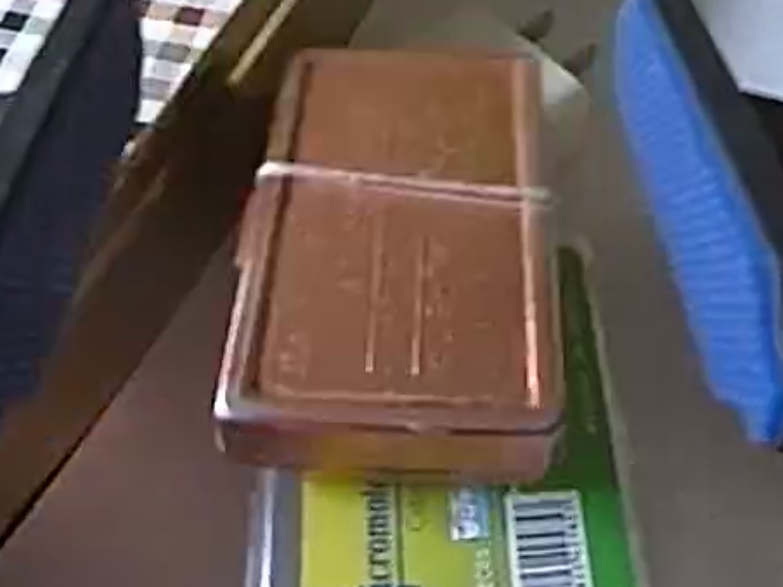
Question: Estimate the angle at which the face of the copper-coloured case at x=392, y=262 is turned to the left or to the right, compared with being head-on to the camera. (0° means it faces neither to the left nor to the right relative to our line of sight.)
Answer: 0 deg

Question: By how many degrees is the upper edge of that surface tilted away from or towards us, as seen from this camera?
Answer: 36 deg away from us

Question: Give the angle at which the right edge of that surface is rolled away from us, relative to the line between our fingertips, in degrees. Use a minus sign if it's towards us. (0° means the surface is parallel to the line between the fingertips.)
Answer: -2

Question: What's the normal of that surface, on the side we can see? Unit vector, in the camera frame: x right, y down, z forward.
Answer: (-0.01, -0.56, -0.83)

